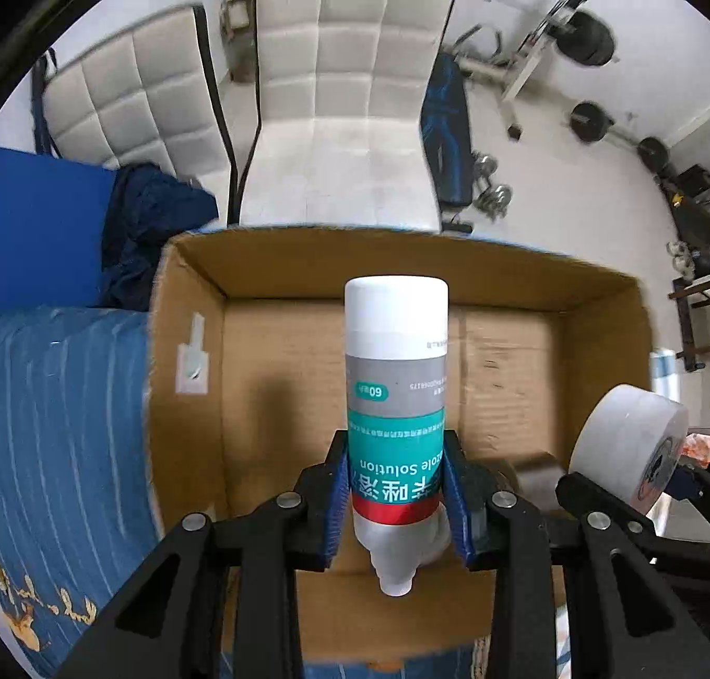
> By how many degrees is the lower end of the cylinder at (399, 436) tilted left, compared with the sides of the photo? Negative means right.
0
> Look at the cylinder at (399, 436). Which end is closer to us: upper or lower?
upper
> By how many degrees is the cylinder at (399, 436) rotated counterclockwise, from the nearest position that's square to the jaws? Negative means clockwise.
1
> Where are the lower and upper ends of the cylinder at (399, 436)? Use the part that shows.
(397, 595) and (399, 276)
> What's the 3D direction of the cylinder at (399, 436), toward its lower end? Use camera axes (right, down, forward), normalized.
x=0.02, y=0.99, z=0.12
